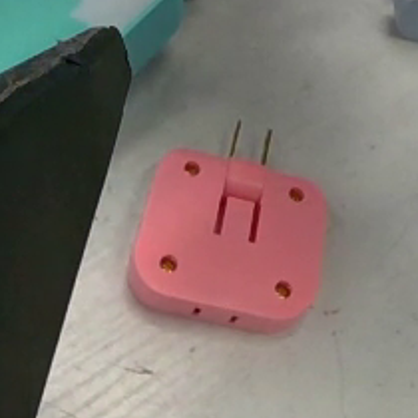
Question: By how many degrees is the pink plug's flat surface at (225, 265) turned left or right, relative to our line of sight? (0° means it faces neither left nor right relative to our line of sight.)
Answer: right by 14°

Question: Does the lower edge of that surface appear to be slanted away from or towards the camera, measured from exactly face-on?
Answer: towards

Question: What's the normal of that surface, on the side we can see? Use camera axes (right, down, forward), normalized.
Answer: x=0.21, y=-0.41, z=-0.89

